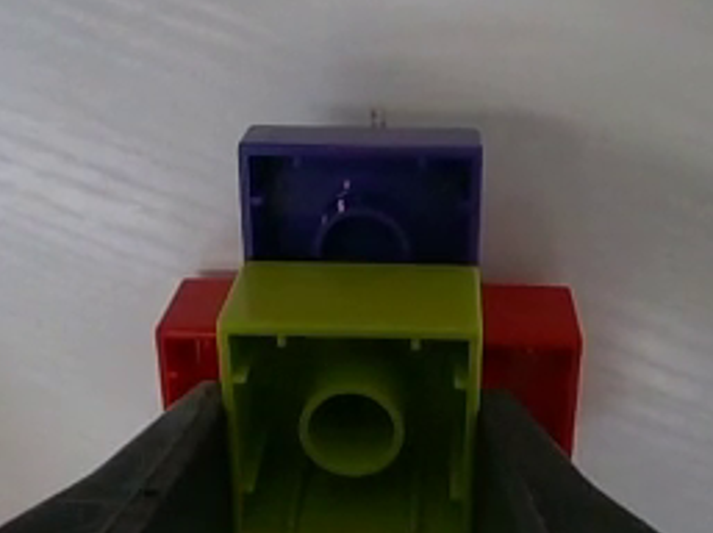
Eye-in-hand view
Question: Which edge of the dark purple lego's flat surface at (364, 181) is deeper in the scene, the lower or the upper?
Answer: Lower

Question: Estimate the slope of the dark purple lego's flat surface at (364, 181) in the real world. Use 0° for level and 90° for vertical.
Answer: 3 degrees

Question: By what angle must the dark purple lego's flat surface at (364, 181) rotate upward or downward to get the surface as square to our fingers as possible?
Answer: Turn it down by 27 degrees

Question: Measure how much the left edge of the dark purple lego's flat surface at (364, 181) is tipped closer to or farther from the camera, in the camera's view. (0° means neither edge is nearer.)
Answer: Farther by 7 degrees

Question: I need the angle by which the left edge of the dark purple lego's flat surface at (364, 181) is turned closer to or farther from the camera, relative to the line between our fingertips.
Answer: Farther by 5 degrees

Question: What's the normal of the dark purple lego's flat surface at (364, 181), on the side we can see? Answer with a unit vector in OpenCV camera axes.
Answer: [-0.12, 0.39, -0.91]

